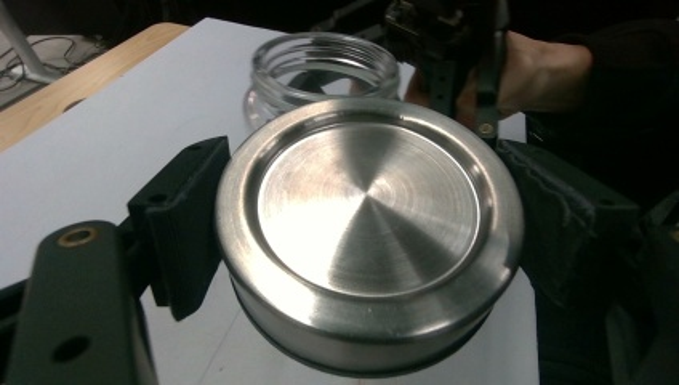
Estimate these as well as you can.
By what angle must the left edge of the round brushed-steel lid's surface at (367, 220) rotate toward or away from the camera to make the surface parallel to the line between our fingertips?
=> 0°
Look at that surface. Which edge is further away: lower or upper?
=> upper
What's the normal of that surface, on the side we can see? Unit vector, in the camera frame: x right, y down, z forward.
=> [0.00, -0.60, -0.80]
